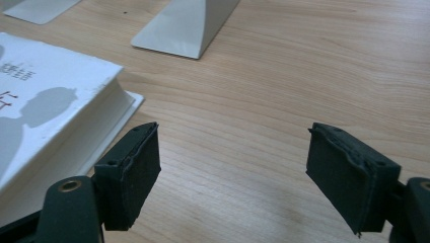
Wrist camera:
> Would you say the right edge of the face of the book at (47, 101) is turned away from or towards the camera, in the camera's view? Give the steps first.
Normal (right, down, forward): [-0.09, -0.57, -0.82]
Result: towards the camera
